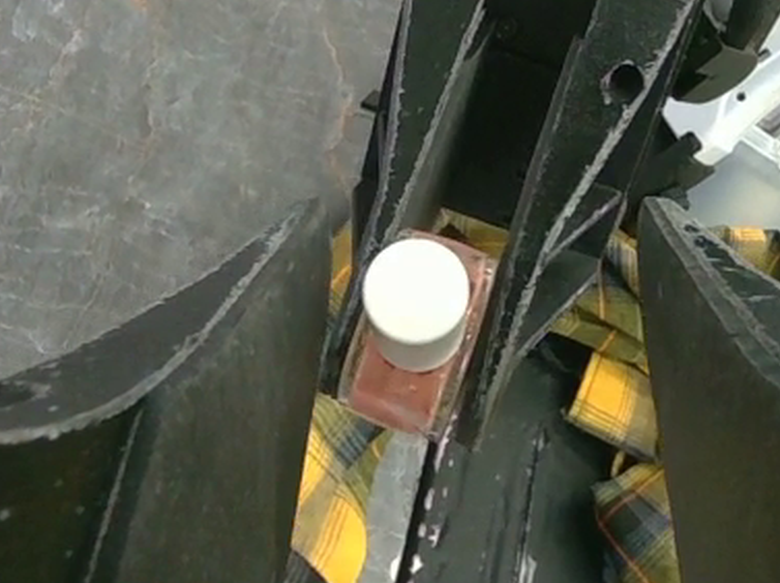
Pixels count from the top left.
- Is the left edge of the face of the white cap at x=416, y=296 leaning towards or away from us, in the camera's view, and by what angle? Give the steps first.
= Normal (right, down, forward): [0.00, -0.17, -0.99]
Result: 1 degree towards
